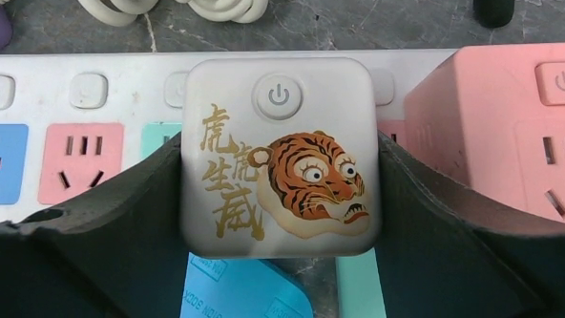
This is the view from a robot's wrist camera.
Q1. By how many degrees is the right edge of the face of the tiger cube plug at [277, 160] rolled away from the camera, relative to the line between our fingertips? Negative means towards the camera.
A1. 0

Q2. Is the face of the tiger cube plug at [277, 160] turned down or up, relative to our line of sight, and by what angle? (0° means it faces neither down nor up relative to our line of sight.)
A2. up by 2°

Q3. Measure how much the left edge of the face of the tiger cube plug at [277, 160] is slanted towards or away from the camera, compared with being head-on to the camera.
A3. away from the camera by 2°

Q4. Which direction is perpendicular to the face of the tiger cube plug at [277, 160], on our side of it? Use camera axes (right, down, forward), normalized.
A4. (-0.01, -0.05, -1.00)

